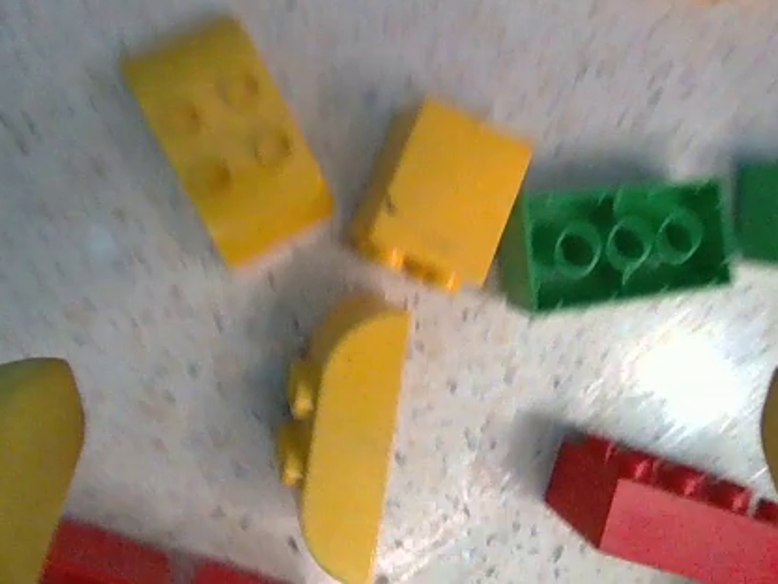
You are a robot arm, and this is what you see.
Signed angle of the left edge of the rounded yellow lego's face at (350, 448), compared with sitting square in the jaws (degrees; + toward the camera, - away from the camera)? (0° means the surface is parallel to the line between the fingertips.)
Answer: 15
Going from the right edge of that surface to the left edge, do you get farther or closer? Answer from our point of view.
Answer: Closer
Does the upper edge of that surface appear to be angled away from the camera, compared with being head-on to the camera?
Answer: No
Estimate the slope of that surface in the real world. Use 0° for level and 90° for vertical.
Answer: 0°
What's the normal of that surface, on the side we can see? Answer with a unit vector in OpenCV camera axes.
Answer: x=0.22, y=0.12, z=-0.97
